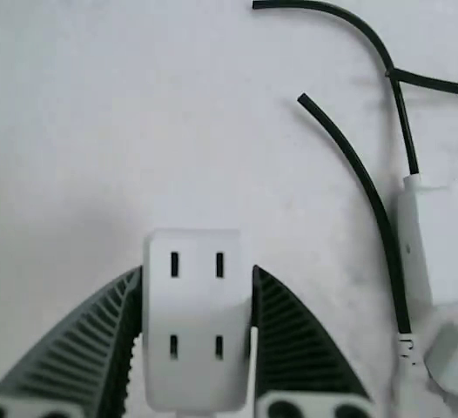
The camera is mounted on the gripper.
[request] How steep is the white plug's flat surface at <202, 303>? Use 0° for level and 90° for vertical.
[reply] 23 degrees.
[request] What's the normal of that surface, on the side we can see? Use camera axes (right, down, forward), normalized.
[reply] x=0.10, y=-0.16, z=-0.98
